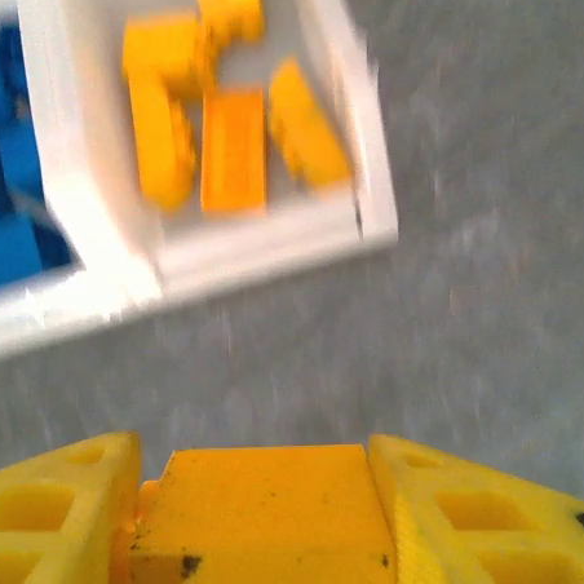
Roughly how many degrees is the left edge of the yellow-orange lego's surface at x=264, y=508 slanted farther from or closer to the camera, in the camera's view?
Farther by 4°.

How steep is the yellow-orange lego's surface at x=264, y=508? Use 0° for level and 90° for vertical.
65°.

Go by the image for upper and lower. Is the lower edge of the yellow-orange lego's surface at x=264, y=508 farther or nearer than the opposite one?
Nearer.

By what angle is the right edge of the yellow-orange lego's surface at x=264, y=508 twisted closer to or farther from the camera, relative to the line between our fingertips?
Closer by 3°.

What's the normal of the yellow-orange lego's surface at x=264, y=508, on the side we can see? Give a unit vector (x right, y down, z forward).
[-0.04, -0.96, -0.26]

